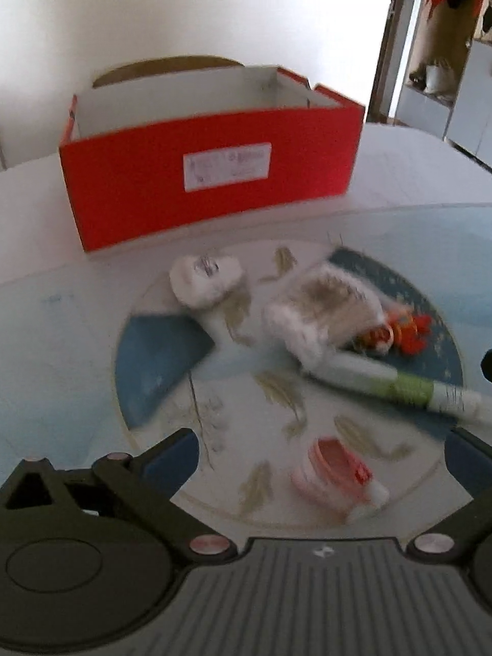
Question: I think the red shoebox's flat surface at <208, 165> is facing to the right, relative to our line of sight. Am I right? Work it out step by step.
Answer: Normal (right, down, forward): (0.37, 0.74, -0.56)
Result: Yes

